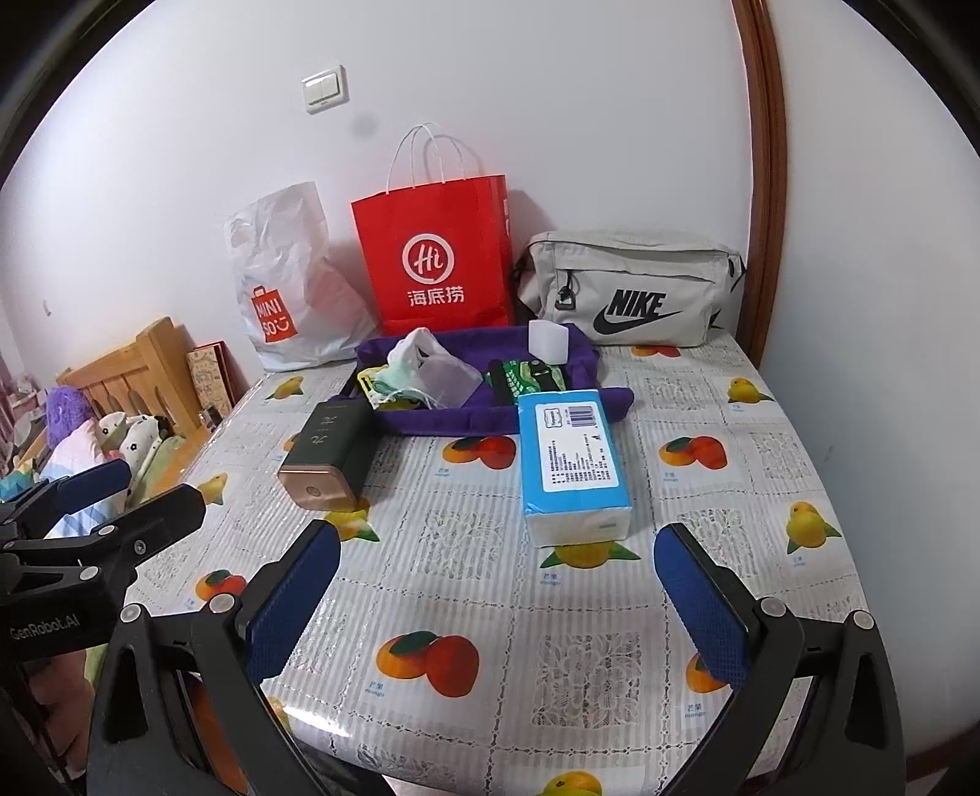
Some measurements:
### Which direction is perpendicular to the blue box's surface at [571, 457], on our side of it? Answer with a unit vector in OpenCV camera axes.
[-0.12, -0.78, -0.61]

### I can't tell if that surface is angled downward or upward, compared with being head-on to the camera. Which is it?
up

